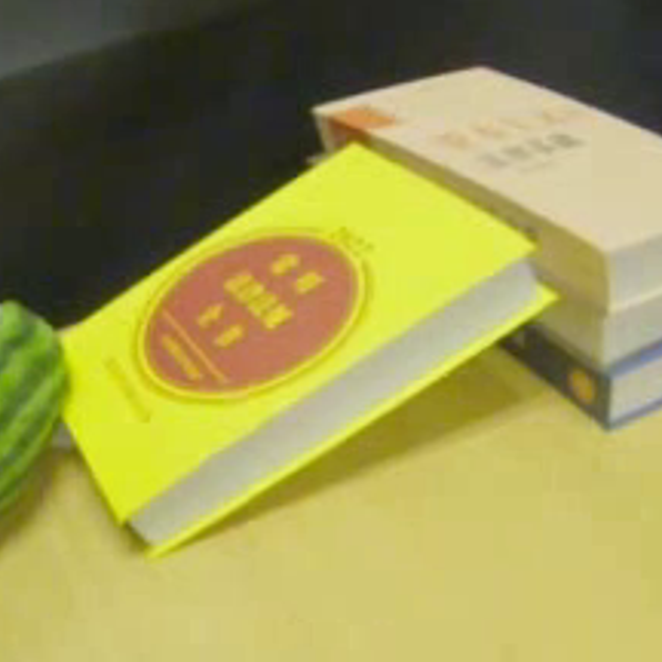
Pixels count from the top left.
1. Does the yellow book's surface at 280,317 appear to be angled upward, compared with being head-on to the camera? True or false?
True.
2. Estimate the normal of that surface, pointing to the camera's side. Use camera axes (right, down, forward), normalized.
x=-0.33, y=-0.69, z=-0.64
